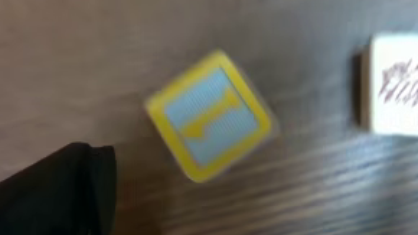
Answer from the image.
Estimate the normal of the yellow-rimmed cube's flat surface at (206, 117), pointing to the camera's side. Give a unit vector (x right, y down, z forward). (-0.23, -0.03, -0.97)
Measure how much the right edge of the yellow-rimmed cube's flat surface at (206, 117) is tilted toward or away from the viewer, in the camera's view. 14° toward the viewer
